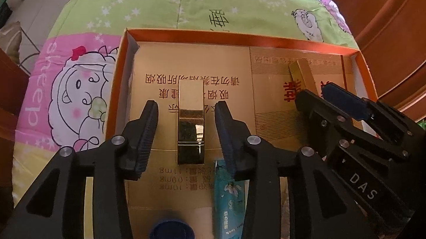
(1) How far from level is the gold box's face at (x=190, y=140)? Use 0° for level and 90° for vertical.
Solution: 10 degrees.
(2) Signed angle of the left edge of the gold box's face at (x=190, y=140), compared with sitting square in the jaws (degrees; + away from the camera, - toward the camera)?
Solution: -1
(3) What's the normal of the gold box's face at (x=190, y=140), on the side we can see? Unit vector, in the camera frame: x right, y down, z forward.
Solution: x=0.16, y=-0.07, z=-0.99
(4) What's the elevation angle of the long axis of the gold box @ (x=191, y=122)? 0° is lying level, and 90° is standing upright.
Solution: 5 degrees.
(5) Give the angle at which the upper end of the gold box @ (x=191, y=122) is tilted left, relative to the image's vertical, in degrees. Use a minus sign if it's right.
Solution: 0
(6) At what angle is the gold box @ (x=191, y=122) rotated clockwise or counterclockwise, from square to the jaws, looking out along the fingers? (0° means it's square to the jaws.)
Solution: 1 degree clockwise.
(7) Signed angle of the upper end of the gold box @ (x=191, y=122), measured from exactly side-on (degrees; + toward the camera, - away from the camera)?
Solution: -7
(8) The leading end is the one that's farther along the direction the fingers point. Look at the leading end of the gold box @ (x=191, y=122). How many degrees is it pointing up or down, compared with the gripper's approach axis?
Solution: 48 degrees up.
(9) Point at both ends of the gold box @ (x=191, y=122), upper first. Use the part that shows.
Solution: (x=191, y=79) and (x=190, y=165)
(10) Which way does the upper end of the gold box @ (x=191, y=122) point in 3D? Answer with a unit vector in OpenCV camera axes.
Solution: x=-0.03, y=-0.99, z=0.13
